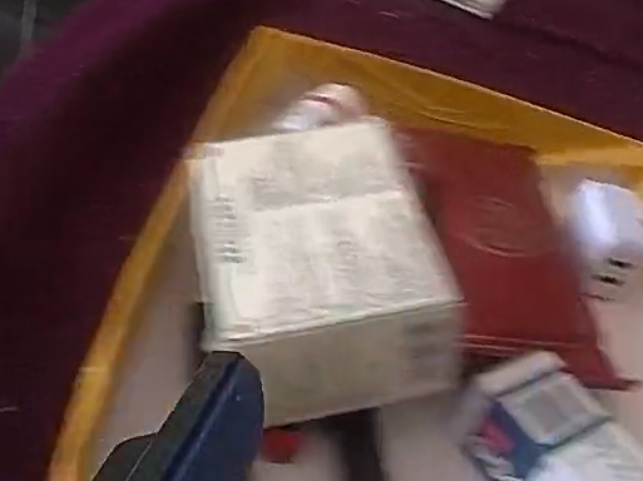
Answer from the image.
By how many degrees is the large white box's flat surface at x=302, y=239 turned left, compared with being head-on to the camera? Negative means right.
6

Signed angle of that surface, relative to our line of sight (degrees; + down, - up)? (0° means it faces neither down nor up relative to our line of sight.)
-48

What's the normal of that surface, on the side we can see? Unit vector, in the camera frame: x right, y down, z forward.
x=-0.05, y=-0.74, z=-0.67

